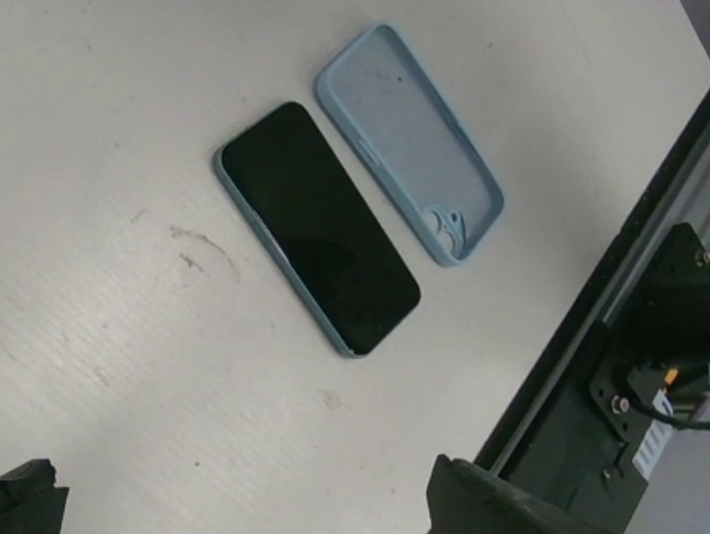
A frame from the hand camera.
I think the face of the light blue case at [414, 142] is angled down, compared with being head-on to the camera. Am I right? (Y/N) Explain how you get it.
Normal (right, down, forward): [0.59, -0.14, -0.80]
Result: N
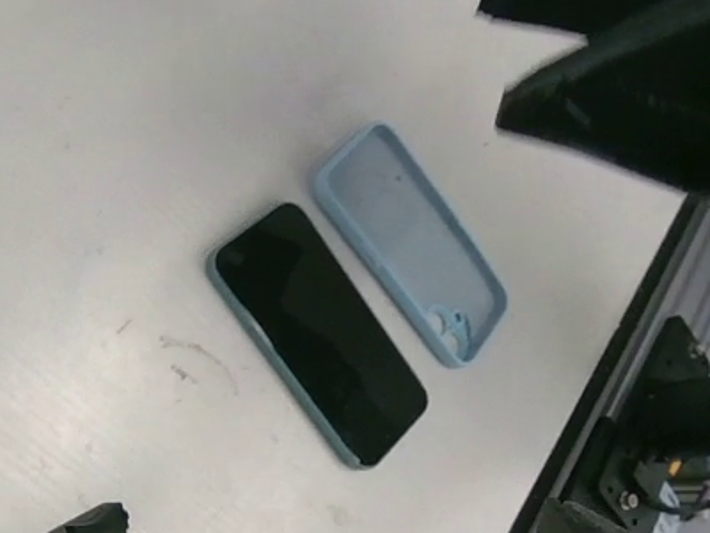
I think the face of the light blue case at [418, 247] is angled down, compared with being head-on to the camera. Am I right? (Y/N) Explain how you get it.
Normal (right, down, forward): [0.59, -0.24, -0.77]
Result: N
